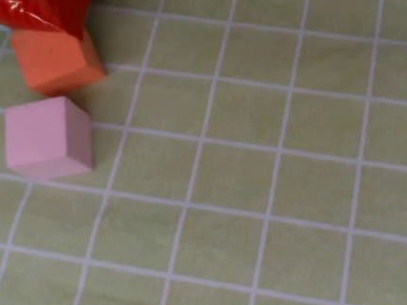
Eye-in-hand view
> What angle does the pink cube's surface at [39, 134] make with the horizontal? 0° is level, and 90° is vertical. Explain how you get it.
Normal (right, down, forward): (-0.23, -0.24, -0.94)
Up: (-0.22, -0.26, -0.94)
Result: 2°
